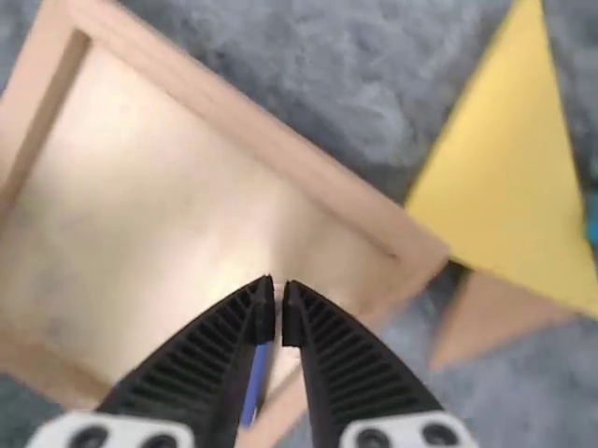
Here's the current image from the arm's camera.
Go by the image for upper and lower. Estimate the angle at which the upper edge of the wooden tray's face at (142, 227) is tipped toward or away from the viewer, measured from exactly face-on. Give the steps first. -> Normal (right, down, forward): x=-0.09, y=0.31, z=-0.95
Result: 20° toward
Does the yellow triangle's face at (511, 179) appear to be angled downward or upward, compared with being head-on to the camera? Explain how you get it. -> Normal (right, down, forward): x=-0.09, y=0.31, z=-0.95
Result: Down
